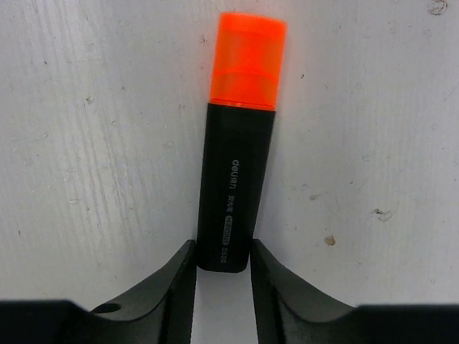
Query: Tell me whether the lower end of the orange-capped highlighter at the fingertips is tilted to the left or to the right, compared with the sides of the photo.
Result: left
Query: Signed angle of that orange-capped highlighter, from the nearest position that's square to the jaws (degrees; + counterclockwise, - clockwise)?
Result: -9
